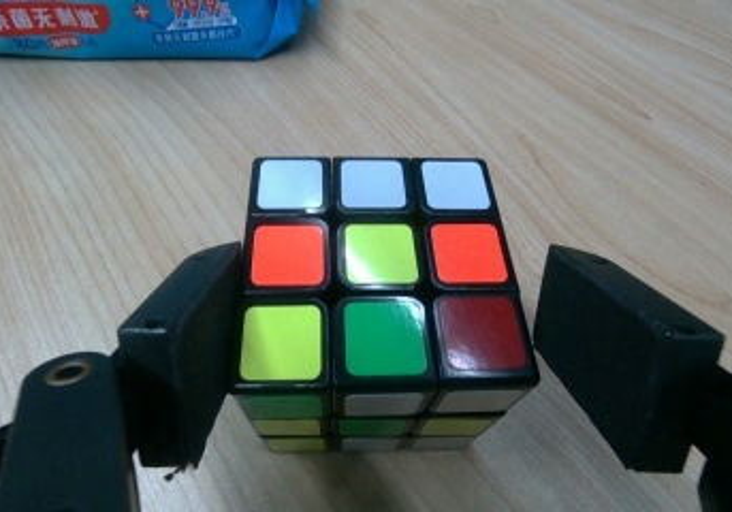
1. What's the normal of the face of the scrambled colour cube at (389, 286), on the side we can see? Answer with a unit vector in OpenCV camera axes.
x=0.01, y=-0.51, z=-0.86
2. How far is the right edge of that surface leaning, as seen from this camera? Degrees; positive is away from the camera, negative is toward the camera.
4
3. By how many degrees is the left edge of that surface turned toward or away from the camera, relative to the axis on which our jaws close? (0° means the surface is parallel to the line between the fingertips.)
2 degrees away.
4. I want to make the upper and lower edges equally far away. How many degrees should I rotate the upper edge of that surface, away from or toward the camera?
Turn it 27 degrees toward the camera.
